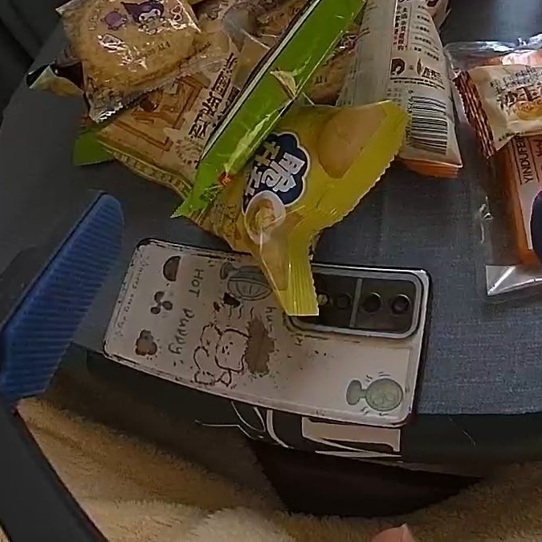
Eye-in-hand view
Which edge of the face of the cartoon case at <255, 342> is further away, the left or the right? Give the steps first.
Normal (right, down, forward): (-0.33, -0.33, -0.89)
Result: the left edge

